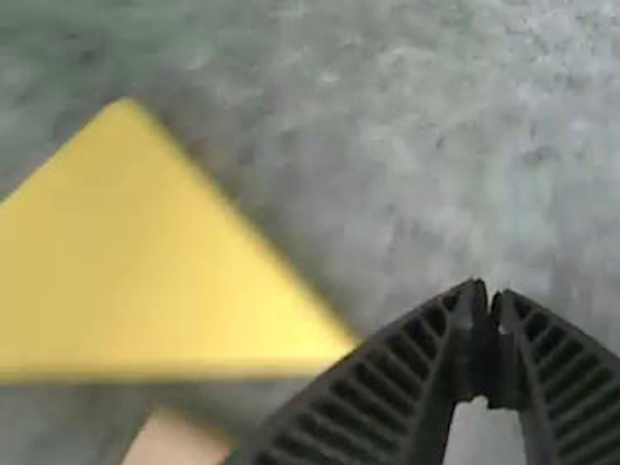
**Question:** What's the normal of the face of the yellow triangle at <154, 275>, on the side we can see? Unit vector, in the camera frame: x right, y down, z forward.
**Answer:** [-0.36, -0.20, -0.91]

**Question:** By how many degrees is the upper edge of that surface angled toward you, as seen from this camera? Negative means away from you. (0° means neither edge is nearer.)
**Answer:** -11

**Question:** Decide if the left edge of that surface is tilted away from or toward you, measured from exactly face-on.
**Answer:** away

